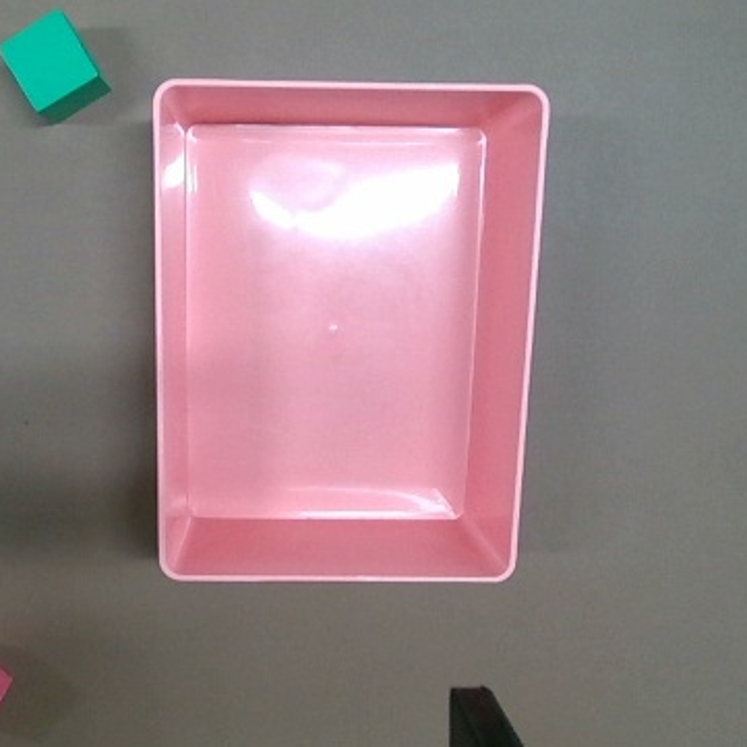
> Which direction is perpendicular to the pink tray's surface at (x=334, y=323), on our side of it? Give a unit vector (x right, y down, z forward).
[0.13, 0.16, -0.98]
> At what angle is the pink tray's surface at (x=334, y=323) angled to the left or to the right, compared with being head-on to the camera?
5° to the right
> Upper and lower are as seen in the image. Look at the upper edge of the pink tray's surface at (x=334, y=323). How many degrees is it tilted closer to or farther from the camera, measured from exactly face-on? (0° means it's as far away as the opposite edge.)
6° closer to the camera
